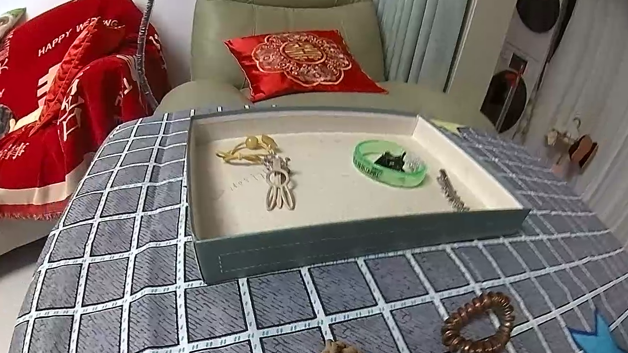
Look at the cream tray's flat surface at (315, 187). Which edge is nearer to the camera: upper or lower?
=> Lower.
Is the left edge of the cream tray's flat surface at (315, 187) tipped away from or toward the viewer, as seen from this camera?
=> Toward.
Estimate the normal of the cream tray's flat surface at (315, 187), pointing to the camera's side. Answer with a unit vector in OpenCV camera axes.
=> [0.12, -0.85, -0.51]
